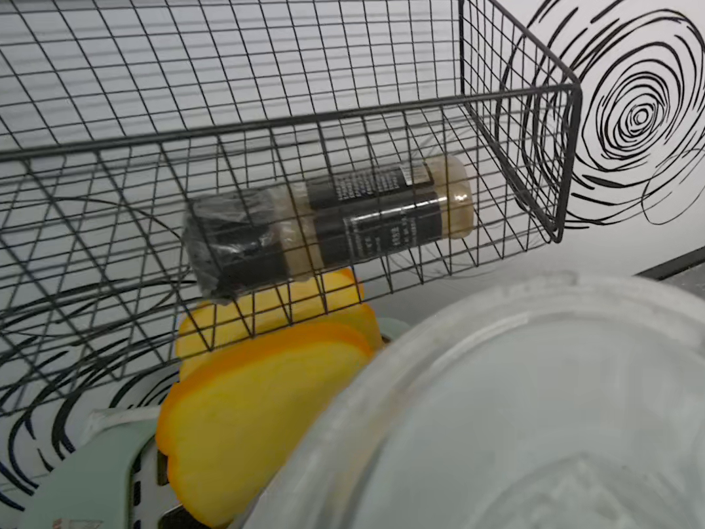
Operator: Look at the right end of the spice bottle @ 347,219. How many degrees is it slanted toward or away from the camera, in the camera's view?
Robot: 3 degrees away from the camera.
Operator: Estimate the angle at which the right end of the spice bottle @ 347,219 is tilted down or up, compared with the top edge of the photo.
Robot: 16 degrees up.
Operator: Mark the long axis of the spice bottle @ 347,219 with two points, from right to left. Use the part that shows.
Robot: 469,184 and 189,265
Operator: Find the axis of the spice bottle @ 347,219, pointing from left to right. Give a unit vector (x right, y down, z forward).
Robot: [0.95, -0.30, 0.03]
